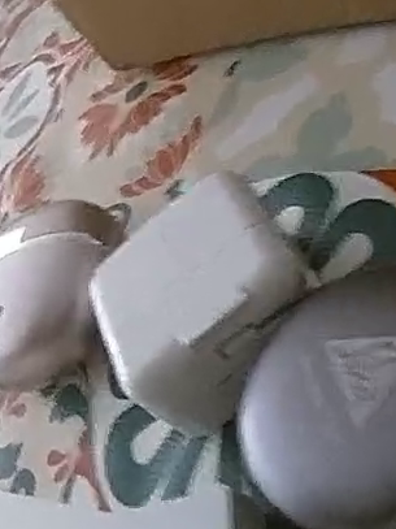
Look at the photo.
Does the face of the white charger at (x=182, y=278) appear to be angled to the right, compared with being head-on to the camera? No.
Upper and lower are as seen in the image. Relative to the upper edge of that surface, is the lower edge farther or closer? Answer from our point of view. Closer.
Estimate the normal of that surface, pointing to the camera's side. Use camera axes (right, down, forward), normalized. [-0.58, -0.52, -0.63]
